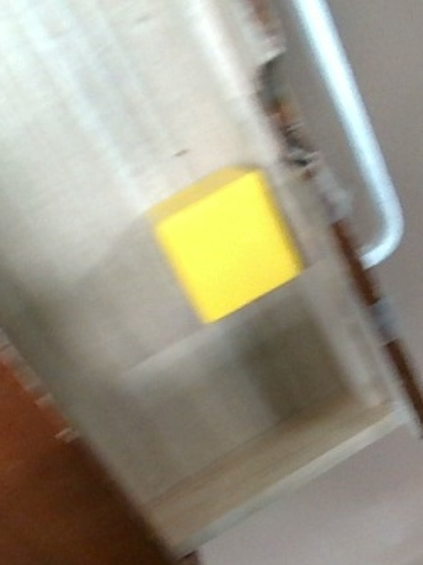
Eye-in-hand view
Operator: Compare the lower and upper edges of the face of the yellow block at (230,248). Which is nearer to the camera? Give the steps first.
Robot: Normal (right, down, forward): [0.11, 0.19, -0.98]
Result: the upper edge
